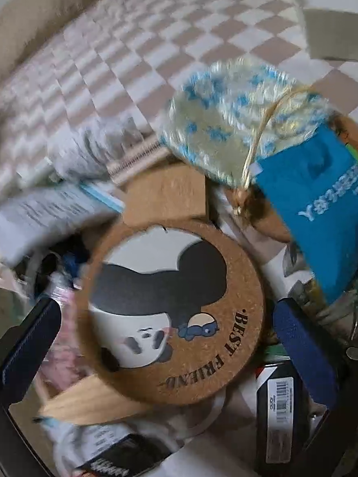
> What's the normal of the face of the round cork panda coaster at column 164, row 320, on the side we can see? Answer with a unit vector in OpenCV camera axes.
[-0.27, -0.40, -0.88]
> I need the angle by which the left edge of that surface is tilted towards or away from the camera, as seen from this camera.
19° away
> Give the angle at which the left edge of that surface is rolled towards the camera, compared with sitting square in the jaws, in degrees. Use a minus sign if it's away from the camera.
-18
